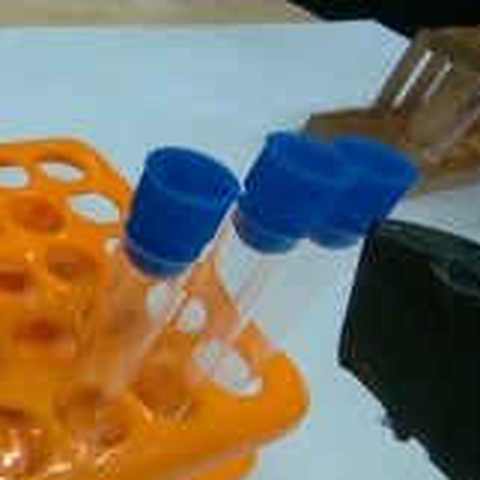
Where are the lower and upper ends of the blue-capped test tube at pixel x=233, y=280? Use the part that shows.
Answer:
x=149, y=409 and x=321, y=143
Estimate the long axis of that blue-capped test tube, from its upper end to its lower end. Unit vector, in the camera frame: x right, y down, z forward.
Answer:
[-0.40, 0.70, 0.59]
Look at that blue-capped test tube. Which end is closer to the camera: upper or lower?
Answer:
The upper end
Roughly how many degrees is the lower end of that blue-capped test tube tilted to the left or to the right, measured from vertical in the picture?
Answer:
33° to the left
